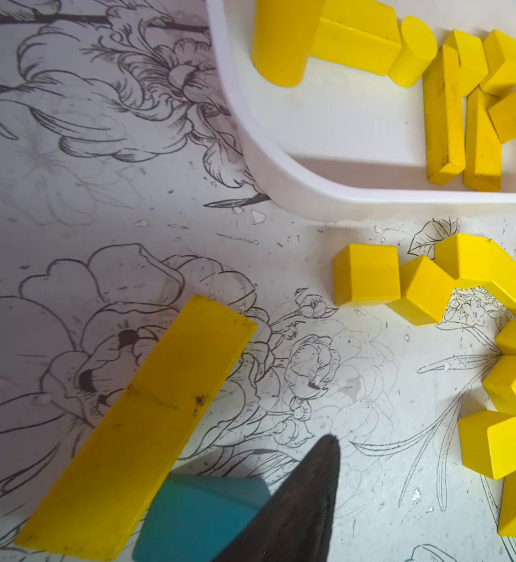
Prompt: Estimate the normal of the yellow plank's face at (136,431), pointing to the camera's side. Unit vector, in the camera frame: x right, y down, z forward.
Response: x=0.05, y=-0.20, z=-0.98

